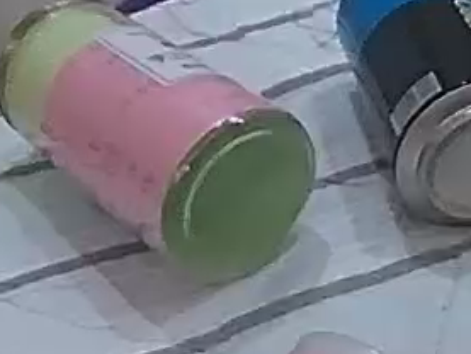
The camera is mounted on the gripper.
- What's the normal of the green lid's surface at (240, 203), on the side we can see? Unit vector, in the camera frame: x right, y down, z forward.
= (0.58, 0.38, -0.72)
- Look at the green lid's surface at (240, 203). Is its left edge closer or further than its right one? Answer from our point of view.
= closer
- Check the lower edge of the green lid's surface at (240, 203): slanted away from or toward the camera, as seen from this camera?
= away
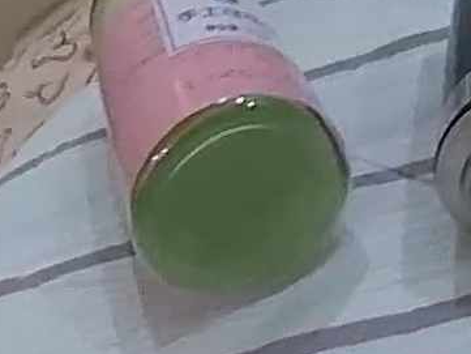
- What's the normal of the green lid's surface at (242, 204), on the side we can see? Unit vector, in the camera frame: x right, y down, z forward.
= (0.24, 0.51, -0.82)
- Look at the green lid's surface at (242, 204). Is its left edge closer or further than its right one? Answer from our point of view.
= closer
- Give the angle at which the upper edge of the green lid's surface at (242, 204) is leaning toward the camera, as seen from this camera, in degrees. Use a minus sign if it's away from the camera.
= 34
